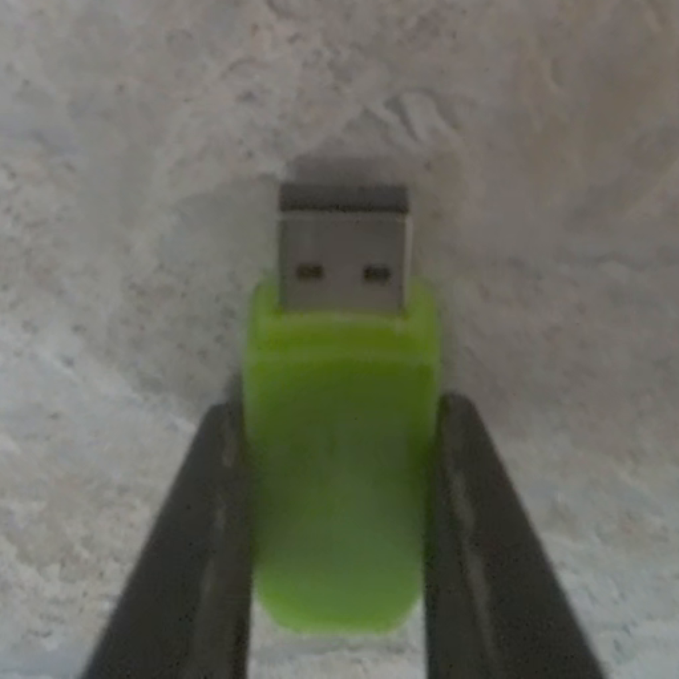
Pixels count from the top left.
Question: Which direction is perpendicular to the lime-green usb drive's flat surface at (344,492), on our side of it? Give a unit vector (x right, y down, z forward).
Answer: (0.00, 0.59, -0.81)

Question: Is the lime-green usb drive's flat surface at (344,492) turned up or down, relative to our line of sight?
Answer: Down

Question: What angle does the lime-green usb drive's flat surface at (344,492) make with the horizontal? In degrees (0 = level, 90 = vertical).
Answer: 14°

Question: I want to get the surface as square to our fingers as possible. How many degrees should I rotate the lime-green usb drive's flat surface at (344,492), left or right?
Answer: 0°

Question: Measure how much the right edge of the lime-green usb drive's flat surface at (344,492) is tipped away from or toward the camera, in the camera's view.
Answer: 0°

